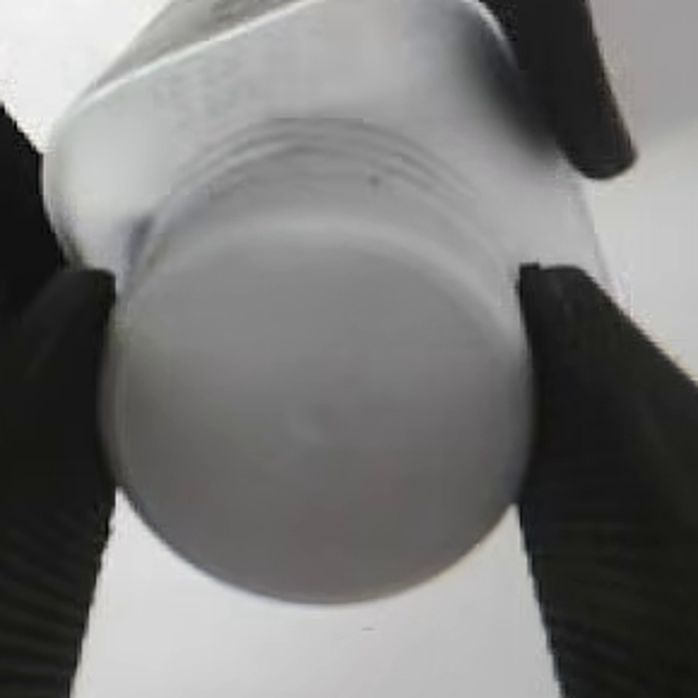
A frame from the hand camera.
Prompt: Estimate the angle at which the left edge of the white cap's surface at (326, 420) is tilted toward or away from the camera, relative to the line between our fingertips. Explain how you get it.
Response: Normal (right, down, forward): x=-0.09, y=0.47, z=-0.88
Line between the fingertips: x=1.00, y=-0.01, z=0.04
Result: Away by 8°

